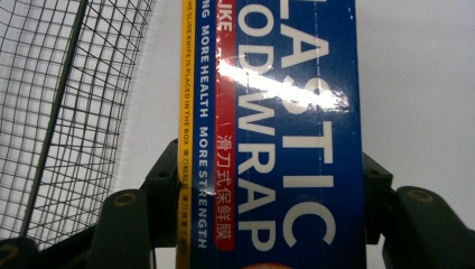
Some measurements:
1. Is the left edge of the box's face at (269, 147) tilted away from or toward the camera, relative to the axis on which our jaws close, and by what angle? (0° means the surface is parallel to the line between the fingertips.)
away from the camera by 2°
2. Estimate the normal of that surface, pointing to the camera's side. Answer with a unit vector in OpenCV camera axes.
x=-0.03, y=-0.09, z=-1.00
